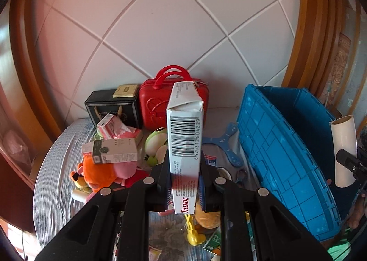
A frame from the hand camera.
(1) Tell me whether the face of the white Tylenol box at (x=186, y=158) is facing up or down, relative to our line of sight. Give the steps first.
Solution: Normal (right, down, forward): (-0.10, 0.50, -0.86)
Result: down
